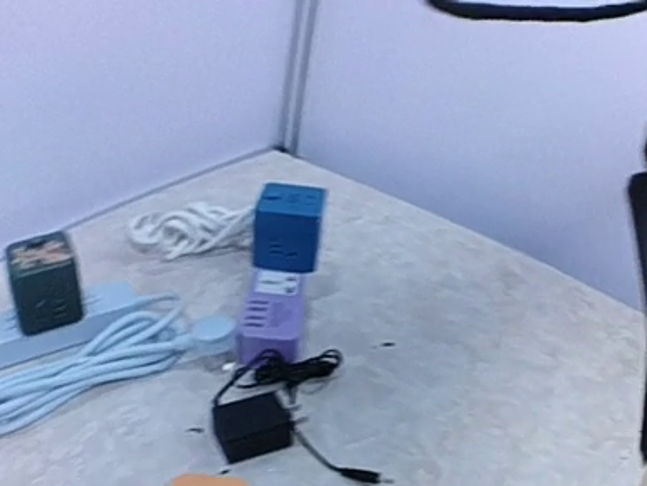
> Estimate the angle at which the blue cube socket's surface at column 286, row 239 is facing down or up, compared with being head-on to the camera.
28 deg down
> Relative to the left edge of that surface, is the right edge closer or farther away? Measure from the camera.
closer
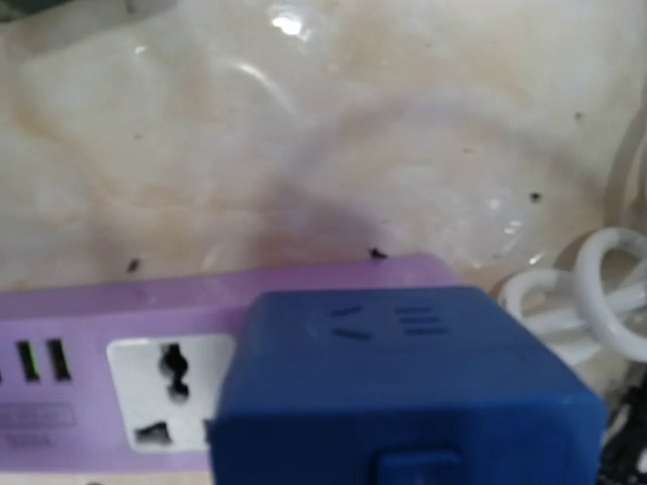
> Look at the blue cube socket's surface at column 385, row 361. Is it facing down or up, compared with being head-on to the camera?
up
